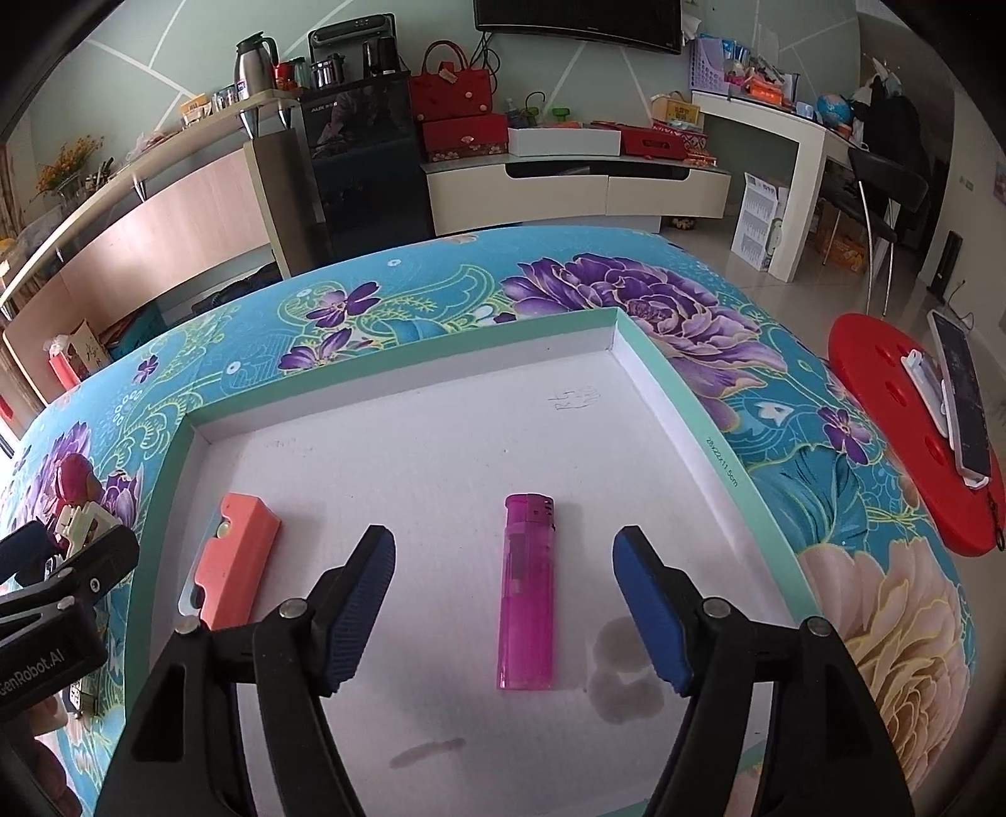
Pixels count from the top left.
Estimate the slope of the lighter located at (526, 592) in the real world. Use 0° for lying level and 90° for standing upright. 0 deg
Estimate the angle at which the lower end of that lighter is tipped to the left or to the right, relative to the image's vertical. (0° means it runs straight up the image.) 0 deg
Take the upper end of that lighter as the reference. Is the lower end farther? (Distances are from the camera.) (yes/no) no
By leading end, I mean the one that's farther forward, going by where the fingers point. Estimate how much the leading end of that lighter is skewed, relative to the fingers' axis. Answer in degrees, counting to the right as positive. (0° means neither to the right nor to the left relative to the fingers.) 2
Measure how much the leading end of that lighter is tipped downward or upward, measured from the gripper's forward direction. 36 deg upward
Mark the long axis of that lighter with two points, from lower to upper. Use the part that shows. (525, 691) and (526, 493)
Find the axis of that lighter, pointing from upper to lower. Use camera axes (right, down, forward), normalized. x=-0.03, y=0.74, z=-0.67
